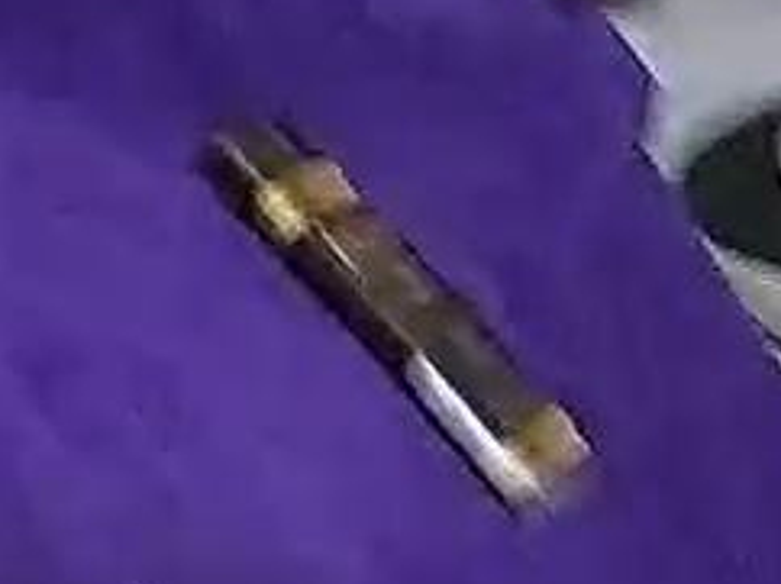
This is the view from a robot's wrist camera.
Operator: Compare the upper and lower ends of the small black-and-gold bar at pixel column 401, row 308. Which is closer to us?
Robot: Lower.
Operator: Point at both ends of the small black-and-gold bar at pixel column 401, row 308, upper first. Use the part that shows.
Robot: column 227, row 128 and column 566, row 495
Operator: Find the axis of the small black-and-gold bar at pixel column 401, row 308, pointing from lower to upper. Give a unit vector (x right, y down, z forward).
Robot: [-0.68, -0.69, 0.23]
